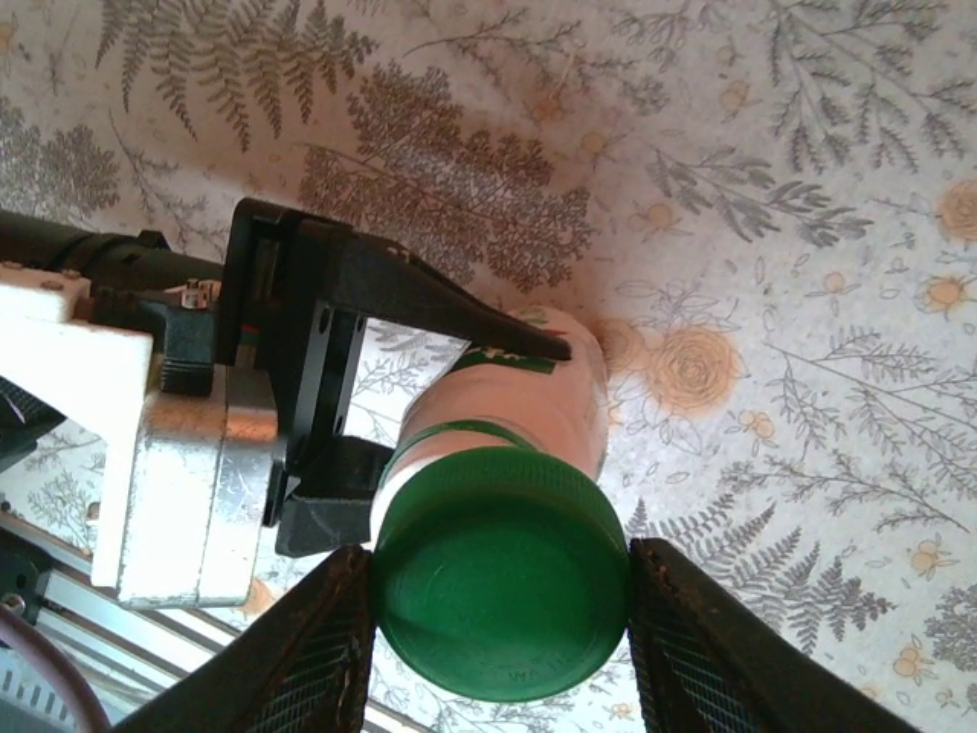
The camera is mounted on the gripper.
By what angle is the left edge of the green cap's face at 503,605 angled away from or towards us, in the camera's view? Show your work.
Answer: Normal (right, down, forward): [-0.04, 0.21, -0.98]
Result: Away by 1°
